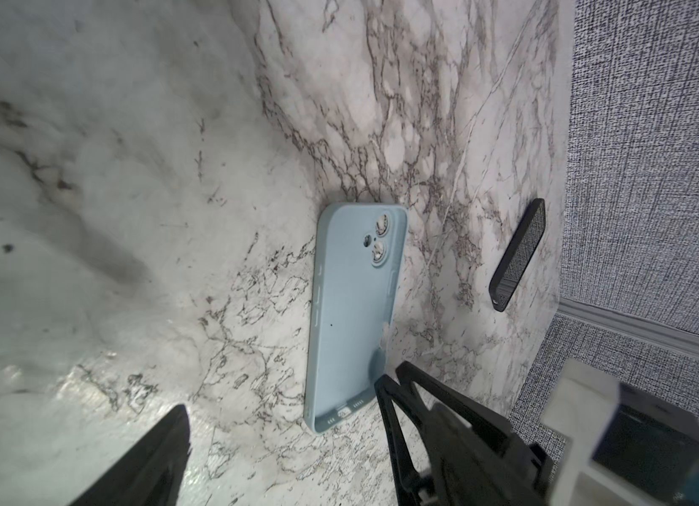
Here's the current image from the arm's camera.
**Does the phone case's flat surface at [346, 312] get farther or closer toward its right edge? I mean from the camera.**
Farther.

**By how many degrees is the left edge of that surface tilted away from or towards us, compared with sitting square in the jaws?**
Towards us by 38 degrees.

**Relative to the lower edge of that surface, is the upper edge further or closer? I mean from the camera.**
Closer.

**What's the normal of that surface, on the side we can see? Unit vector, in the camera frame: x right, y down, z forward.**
[0.73, 0.23, -0.64]

